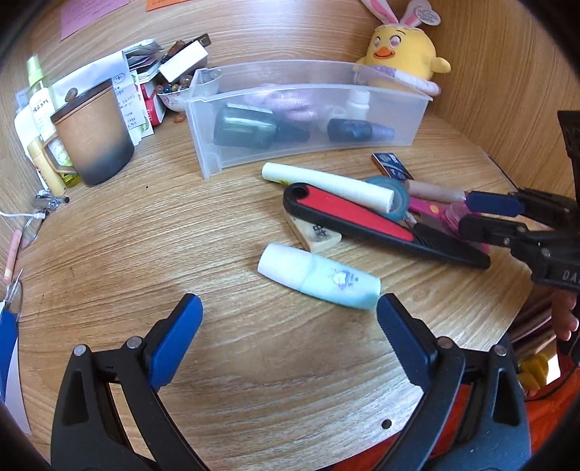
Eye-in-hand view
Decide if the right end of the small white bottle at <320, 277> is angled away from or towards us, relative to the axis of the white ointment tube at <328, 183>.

Away from us.

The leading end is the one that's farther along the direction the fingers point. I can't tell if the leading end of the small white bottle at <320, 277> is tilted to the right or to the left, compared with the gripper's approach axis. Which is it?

To the left.

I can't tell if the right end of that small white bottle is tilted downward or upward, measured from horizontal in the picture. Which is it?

Downward.

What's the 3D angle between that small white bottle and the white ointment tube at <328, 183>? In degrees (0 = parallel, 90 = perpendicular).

16°.

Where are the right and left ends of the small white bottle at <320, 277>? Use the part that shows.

<379, 297> and <261, 254>

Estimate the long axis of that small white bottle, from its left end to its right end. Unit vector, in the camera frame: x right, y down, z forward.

[0.91, 0.32, -0.25]

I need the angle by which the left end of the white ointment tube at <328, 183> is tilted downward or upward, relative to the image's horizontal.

Upward by 15°.

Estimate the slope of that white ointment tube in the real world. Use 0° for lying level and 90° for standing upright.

12°.

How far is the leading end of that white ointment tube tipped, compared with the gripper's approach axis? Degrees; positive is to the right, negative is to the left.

-53

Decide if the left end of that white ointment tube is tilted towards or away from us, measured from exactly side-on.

Away from us.

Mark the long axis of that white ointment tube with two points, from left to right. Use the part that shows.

<262, 167> and <392, 202>

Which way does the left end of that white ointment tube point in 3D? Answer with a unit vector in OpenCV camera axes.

[-0.79, -0.34, 0.51]

